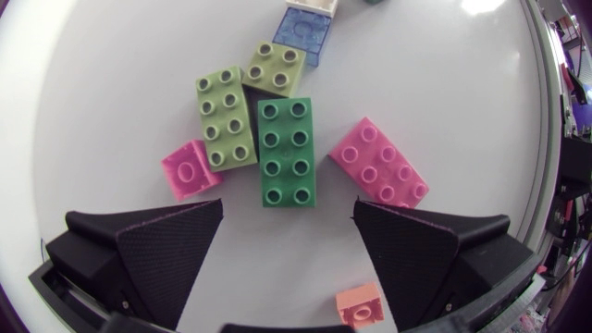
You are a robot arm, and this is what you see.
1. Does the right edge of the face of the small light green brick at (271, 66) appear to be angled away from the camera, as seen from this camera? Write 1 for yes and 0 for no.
0
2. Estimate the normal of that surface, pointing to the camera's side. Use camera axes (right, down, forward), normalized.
(-0.09, 0.11, -0.99)
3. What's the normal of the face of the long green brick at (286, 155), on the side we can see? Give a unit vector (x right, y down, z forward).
(-0.09, 0.06, -0.99)
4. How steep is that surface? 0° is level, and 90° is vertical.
2 deg
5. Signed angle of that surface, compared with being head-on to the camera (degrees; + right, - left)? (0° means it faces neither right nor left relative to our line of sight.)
-8
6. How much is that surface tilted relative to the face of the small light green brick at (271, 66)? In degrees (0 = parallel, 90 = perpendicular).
3 deg
